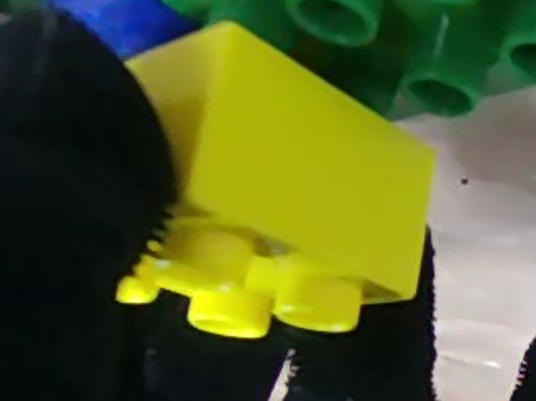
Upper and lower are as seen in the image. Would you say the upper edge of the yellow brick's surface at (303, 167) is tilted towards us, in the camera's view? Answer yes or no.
no
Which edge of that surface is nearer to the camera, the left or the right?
left
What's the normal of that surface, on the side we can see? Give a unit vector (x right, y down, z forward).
[0.57, -0.14, -0.81]
